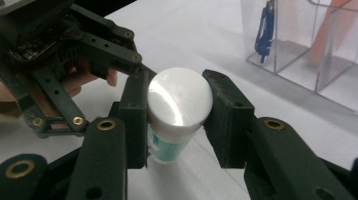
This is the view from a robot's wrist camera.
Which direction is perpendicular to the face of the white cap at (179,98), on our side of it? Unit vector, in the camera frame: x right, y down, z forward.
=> x=0.10, y=-0.44, z=-0.89
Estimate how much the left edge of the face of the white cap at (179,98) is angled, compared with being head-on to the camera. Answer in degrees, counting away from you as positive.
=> -7
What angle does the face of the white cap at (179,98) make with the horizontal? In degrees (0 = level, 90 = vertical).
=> 26 degrees.
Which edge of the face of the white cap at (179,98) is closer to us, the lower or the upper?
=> Lower.
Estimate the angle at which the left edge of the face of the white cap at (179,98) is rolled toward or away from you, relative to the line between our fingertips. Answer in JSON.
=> {"direction": "none", "degrees": 0}
